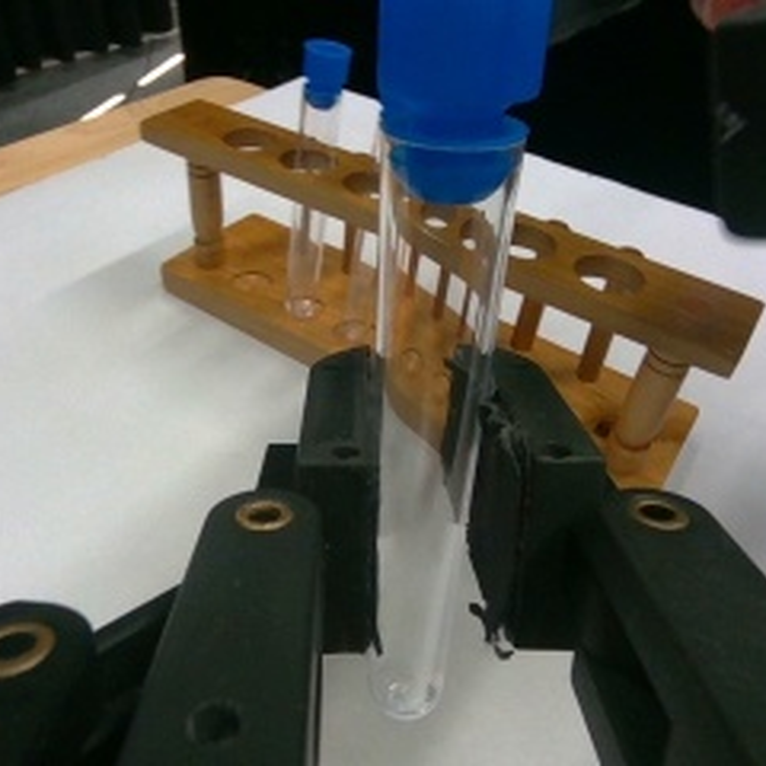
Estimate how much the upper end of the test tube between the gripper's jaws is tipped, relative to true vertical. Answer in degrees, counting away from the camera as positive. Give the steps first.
Ends: upper (451, 122); lower (406, 720)
Axis, lower to upper (right, down, forward): [0.03, -0.84, -0.53]
Up: [0.09, -0.73, -0.68]
Result: 9
